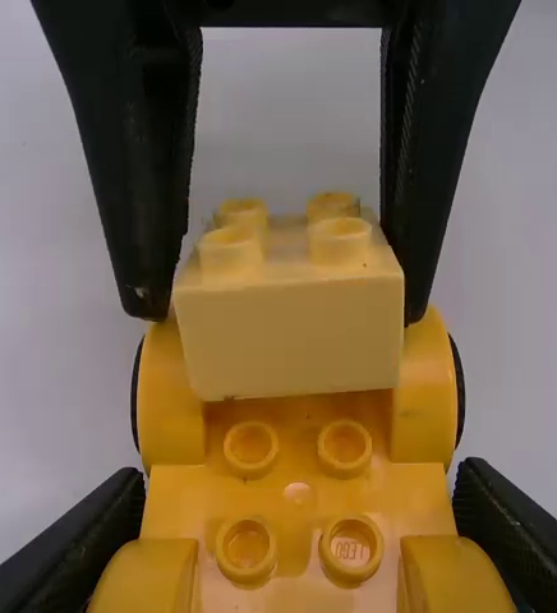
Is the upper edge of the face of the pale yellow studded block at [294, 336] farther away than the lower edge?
No
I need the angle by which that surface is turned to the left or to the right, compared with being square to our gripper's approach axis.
1° to the right
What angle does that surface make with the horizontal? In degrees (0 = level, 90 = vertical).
64°
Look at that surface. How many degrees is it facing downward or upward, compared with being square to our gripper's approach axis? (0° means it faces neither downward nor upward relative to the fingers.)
1° upward
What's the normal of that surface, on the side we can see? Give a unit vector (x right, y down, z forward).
(-0.01, 0.42, -0.91)
